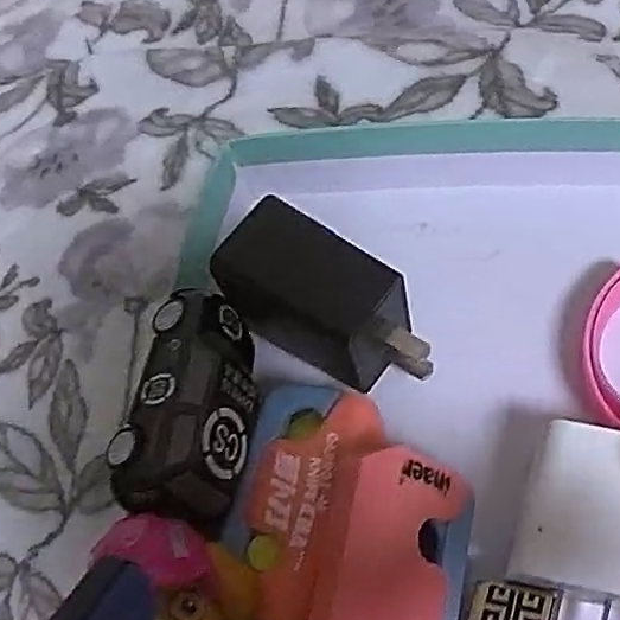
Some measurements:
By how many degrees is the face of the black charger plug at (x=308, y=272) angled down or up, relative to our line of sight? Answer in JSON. {"direction": "up", "degrees": 30}
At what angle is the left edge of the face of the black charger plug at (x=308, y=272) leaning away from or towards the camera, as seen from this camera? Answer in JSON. {"direction": "away", "degrees": 11}
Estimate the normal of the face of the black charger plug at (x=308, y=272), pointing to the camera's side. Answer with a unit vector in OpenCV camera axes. [-0.17, -0.44, -0.88]
